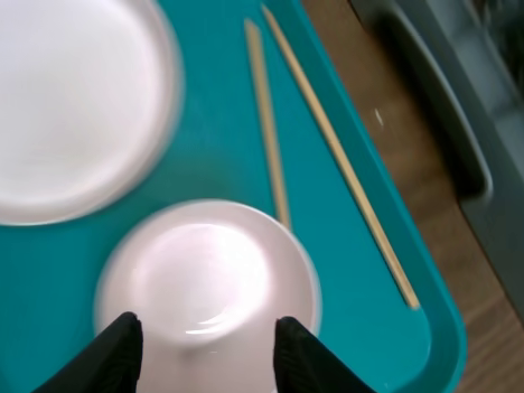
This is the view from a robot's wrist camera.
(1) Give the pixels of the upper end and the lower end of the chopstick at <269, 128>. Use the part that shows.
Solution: <250, 18> and <285, 229>
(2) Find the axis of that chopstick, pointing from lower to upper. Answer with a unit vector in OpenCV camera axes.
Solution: (-0.16, -0.99, 0.05)
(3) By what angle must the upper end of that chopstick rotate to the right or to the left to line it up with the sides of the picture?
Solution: turn it 9 deg to the right
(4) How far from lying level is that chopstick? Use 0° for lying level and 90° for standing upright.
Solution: 1 deg
